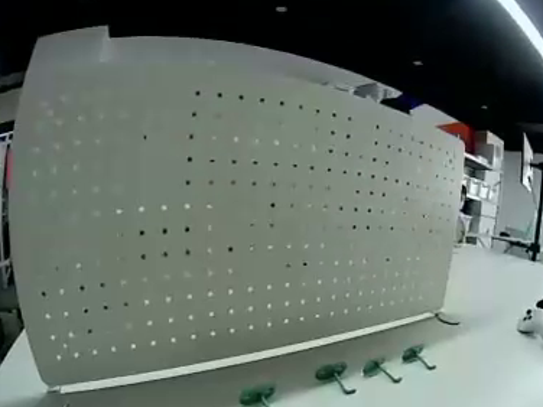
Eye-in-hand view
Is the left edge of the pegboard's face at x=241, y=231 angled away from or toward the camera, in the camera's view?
toward the camera
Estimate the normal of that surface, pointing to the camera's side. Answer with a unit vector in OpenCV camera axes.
[0.39, 0.05, -0.92]
